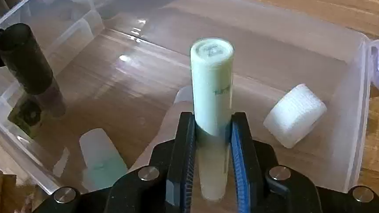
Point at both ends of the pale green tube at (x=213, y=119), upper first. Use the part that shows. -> (x=212, y=38) and (x=213, y=200)
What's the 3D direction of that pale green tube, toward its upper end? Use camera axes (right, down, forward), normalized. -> x=-0.05, y=-0.74, z=-0.67
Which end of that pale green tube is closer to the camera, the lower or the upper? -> upper
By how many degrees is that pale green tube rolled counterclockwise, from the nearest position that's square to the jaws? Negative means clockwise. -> 1
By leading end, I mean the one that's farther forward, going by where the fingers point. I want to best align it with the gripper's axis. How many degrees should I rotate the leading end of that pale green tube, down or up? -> turn it 73° up
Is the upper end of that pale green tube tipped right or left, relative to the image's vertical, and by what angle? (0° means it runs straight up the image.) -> 0°
